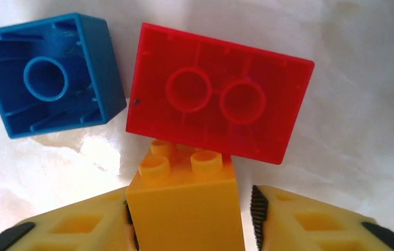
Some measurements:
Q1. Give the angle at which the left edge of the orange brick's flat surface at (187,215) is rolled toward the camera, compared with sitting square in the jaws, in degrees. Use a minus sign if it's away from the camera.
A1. -1

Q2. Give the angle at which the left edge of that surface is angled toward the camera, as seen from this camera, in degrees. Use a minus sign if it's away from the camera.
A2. -3

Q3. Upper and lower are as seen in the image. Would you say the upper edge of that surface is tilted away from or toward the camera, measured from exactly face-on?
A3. toward

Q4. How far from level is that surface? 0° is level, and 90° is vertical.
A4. 2°

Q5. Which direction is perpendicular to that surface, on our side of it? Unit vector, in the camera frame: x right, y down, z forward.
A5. x=-0.01, y=0.30, z=-0.95

